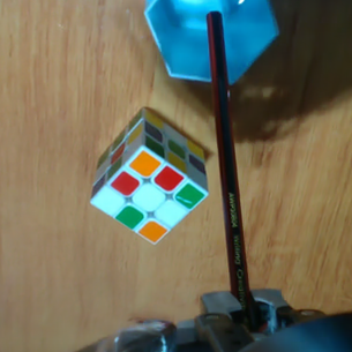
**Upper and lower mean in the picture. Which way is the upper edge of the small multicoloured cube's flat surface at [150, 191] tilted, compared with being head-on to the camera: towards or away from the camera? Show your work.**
Normal (right, down, forward): x=0.03, y=0.53, z=-0.85
Result: Towards the camera

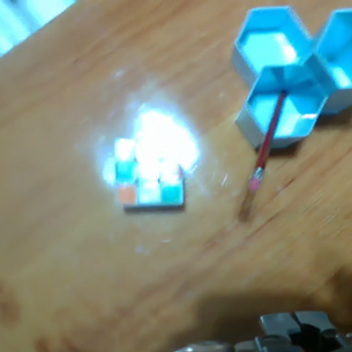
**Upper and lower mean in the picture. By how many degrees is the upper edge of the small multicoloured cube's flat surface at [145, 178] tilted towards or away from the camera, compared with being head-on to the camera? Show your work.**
Normal (right, down, forward): x=0.02, y=-0.07, z=-1.00
Result: Away from the camera by 4 deg

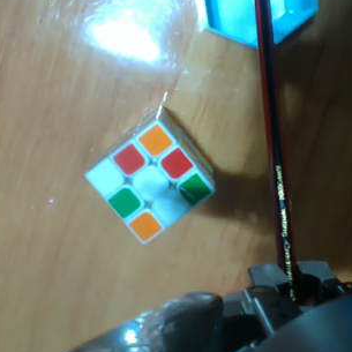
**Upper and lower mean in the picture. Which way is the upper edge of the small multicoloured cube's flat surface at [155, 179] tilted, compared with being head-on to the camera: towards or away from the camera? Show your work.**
Normal (right, down, forward): x=-0.03, y=0.25, z=-0.97
Result: Towards the camera

